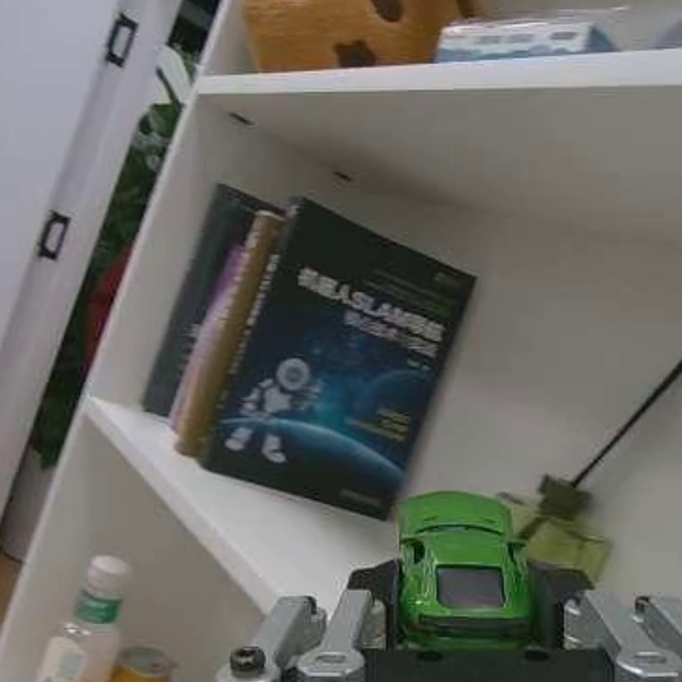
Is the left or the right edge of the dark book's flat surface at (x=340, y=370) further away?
Right.

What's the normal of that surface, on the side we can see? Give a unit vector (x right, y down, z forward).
x=0.39, y=0.06, z=-0.92

